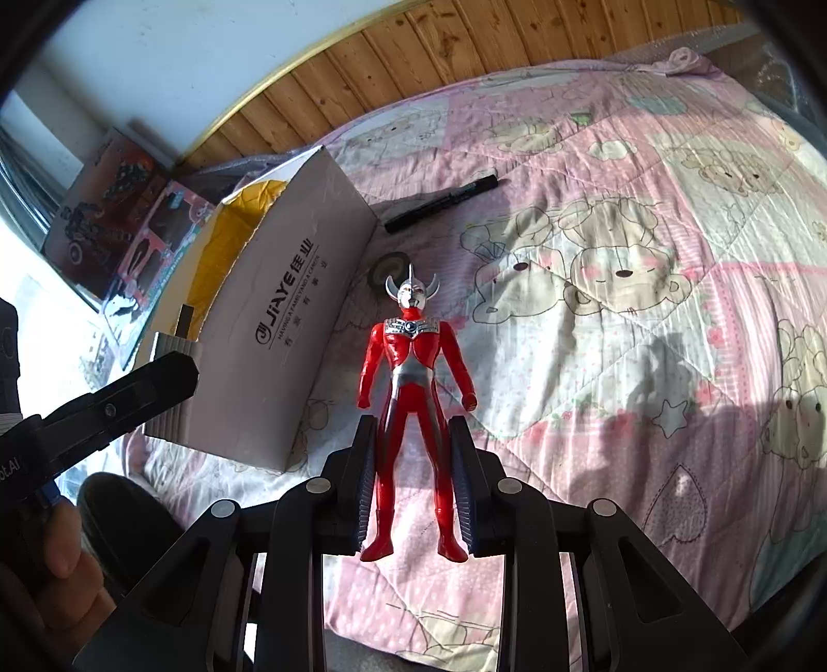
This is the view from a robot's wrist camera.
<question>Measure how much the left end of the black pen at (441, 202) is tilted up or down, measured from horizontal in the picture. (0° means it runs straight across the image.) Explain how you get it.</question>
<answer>Ends: left (386, 229); right (497, 179)
Result: 24 degrees down</answer>
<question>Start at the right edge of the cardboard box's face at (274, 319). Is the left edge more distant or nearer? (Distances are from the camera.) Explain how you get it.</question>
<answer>Normal (right, down, forward): [0.87, 0.03, -0.49]
Result: nearer</answer>
